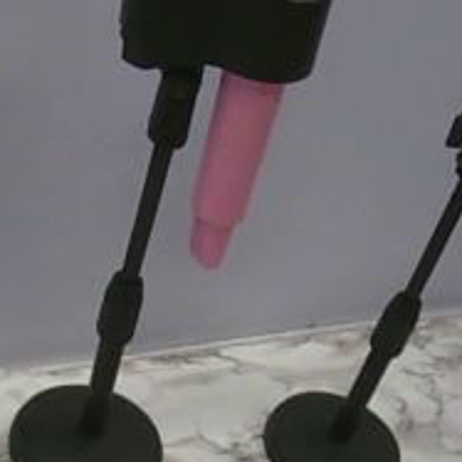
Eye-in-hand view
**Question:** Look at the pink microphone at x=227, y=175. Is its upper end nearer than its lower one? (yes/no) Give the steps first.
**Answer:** Ends: upper x=253, y=77; lower x=203, y=266
Axis, lower to upper (right, down, forward): x=0.23, y=-0.79, z=-0.58
Result: Yes

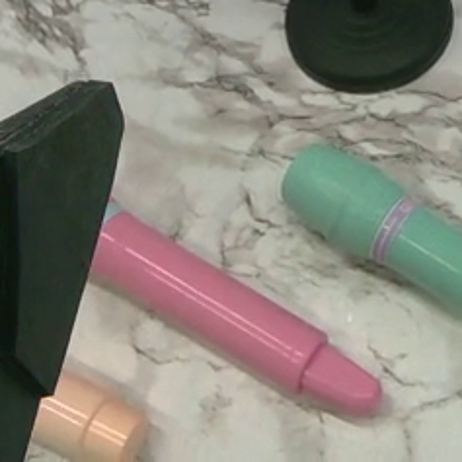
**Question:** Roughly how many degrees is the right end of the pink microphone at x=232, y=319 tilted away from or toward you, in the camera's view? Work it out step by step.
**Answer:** Ends: right x=378, y=408; left x=90, y=231
Axis, left to right (right, down, forward): x=0.81, y=0.46, z=-0.36
Result: Toward me by 19°

